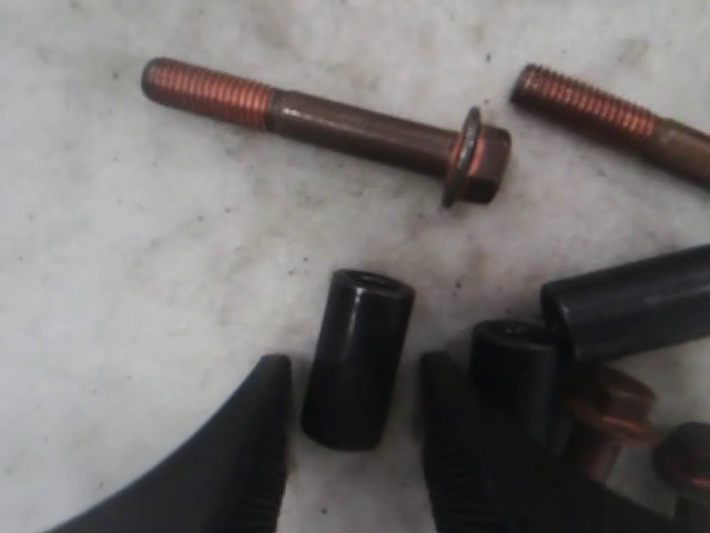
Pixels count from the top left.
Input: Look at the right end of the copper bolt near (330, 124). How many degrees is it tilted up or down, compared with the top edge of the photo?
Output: 15° down
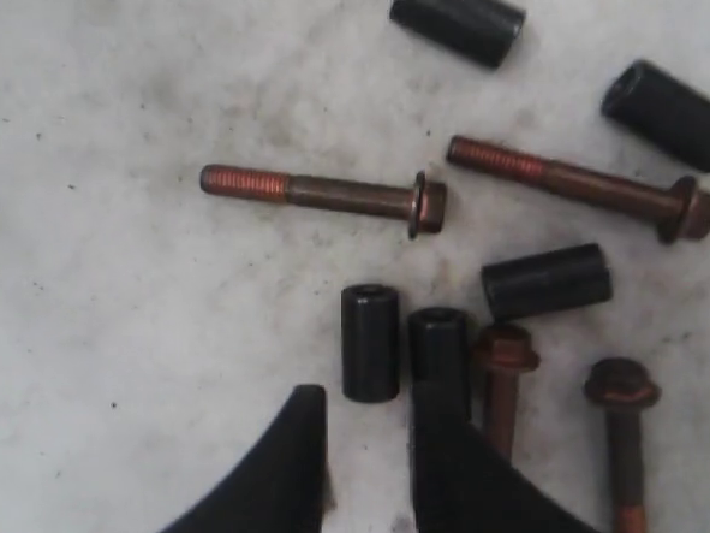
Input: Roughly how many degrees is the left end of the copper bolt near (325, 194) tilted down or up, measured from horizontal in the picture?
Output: 8° up
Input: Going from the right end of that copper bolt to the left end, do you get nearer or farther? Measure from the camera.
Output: Farther
